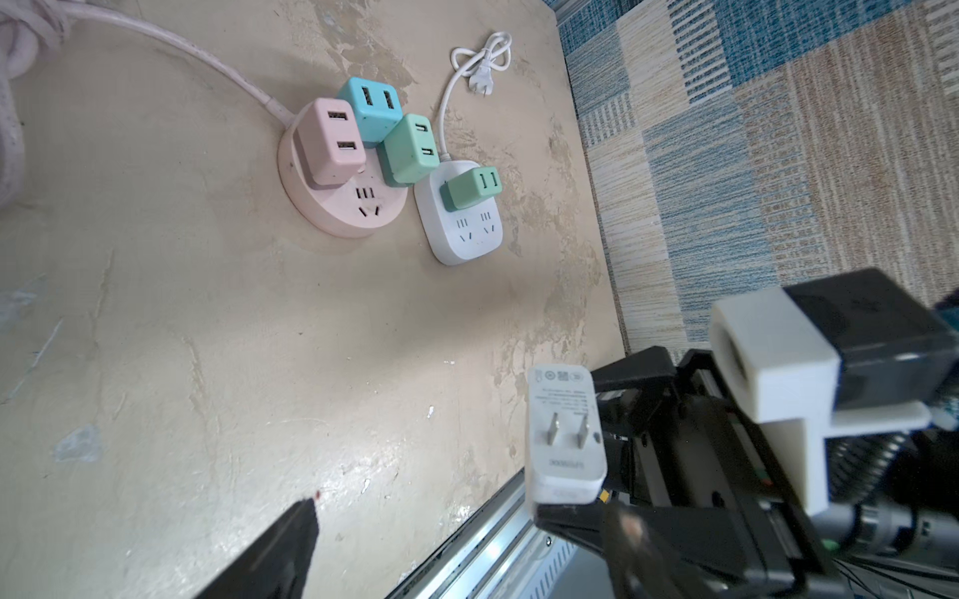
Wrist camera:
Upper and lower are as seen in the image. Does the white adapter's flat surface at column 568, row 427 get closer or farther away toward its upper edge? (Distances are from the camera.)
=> farther away
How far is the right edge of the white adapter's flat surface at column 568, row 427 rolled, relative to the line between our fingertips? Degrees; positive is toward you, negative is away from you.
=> 5
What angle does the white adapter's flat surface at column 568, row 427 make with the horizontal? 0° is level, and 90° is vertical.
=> 58°
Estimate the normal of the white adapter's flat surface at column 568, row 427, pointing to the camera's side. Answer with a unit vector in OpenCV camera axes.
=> x=-0.04, y=-0.73, z=-0.68
